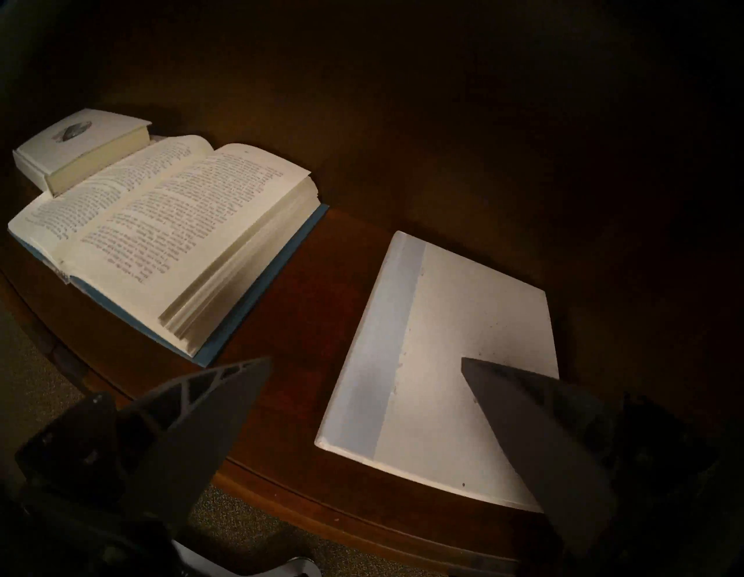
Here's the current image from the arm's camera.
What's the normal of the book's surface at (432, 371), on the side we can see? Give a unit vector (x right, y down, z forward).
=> [0.24, -0.62, -0.75]
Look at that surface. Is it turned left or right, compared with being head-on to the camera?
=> right
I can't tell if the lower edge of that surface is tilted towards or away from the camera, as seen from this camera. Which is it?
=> towards
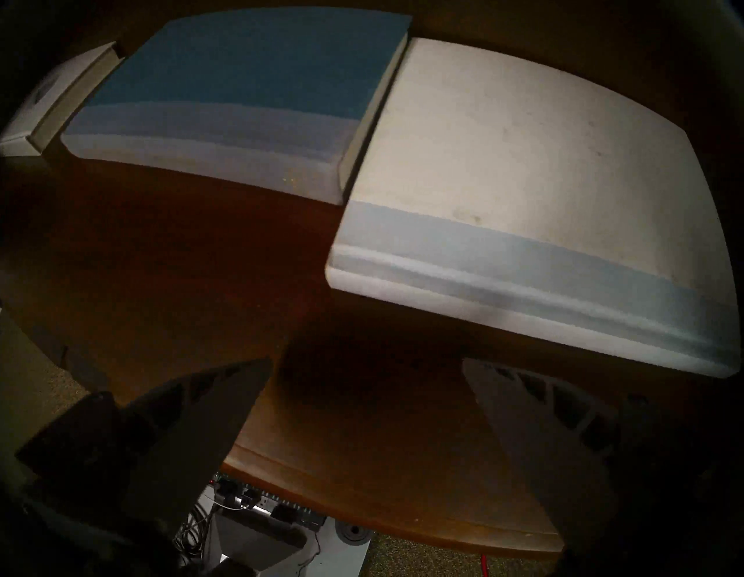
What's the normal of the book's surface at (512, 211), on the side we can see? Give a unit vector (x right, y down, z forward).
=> [-0.02, -0.34, -0.94]
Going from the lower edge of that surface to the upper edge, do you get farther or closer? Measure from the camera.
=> farther
